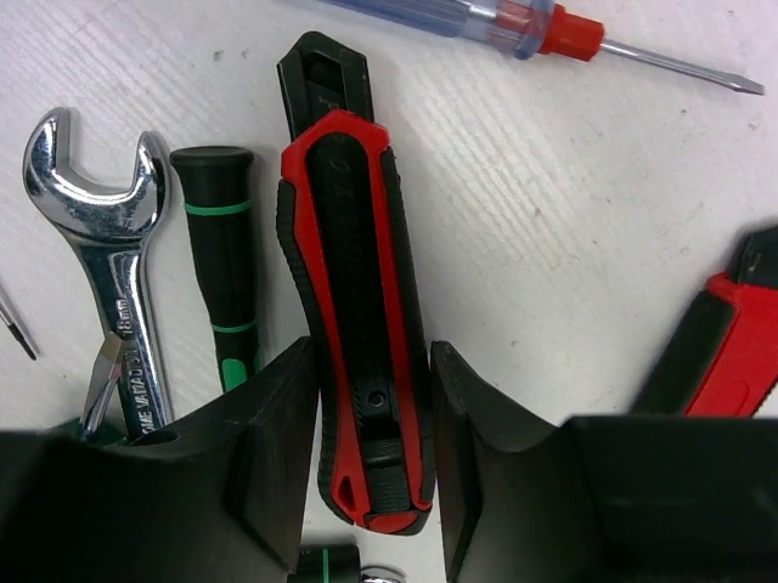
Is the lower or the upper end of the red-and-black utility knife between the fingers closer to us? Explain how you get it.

Ends: upper (317, 32); lower (394, 537)
Axis, lower to upper (right, down, forward): (-0.12, -0.95, -0.29)
Result: upper

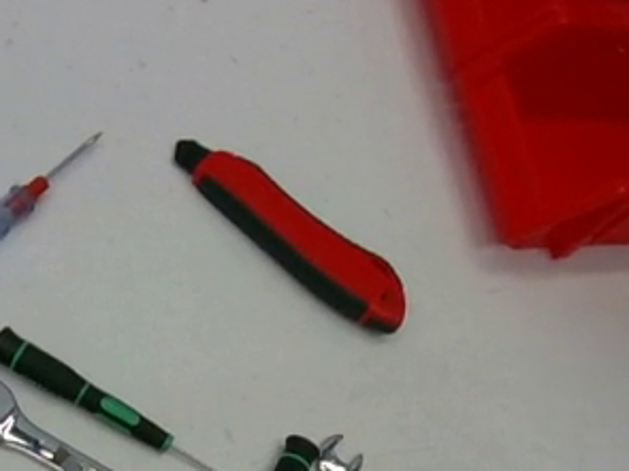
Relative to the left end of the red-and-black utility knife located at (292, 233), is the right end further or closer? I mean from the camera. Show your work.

Ends: right (400, 323); left (179, 140)
Axis, left to right (right, down, forward): (0.77, 0.62, -0.13)
Result: closer

